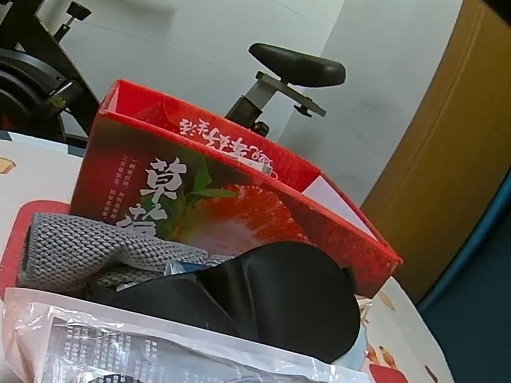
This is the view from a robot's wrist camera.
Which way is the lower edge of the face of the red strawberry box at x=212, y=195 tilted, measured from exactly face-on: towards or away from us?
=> Away from us
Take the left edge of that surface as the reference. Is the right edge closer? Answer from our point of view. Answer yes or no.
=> No
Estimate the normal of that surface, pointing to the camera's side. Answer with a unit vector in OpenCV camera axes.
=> x=0.23, y=0.37, z=-0.90
